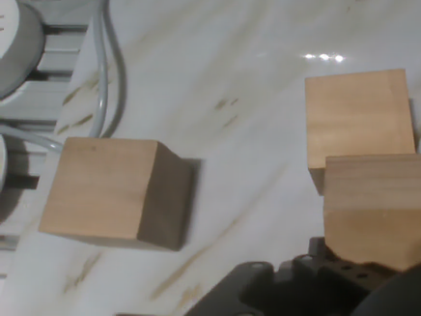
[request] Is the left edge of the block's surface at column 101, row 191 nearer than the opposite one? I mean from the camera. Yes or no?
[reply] No.
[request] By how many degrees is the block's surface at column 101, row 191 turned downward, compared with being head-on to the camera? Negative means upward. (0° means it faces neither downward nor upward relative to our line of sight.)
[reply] -19
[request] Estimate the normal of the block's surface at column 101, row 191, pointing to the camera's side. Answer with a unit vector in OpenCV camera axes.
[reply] [-0.33, -0.34, -0.88]
